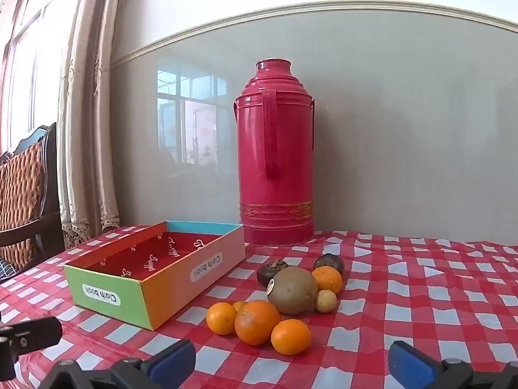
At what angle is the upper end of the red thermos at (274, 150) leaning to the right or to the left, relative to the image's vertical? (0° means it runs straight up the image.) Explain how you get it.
Ends: upper (272, 58); lower (277, 245)
Result: 2° left
